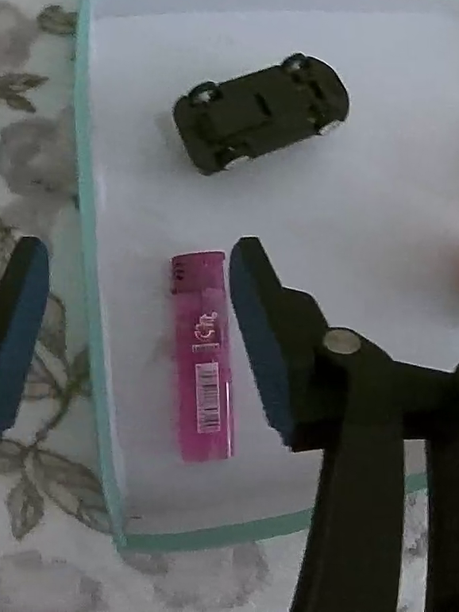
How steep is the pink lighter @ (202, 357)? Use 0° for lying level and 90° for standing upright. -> 1°
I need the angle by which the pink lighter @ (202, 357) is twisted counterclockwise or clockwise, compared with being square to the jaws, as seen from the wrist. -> Counterclockwise by 2°
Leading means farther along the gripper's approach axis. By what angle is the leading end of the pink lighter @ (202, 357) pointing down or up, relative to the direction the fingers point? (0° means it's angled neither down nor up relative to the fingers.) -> Up by 50°
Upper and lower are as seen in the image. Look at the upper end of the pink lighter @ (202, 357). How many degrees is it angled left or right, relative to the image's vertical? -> Left by 2°
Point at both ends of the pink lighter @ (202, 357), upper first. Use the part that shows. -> (196, 252) and (205, 461)
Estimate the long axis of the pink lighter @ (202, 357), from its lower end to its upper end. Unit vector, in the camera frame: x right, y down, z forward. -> [-0.07, -1.00, 0.05]
